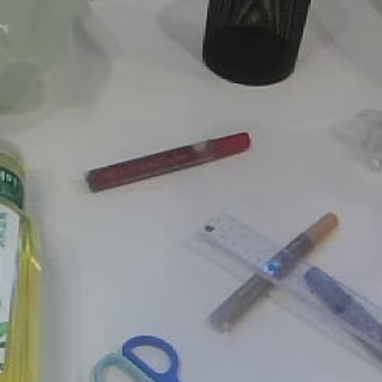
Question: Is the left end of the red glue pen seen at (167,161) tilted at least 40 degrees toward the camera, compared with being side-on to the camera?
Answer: Nope.

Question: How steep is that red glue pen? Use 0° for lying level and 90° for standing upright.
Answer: 0 degrees.

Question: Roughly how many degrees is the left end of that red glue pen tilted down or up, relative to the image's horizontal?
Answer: Down by 15 degrees.

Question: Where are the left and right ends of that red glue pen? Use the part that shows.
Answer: (86,182) and (250,140)

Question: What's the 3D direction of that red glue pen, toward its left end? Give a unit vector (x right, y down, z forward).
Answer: [-0.87, 0.23, -0.44]

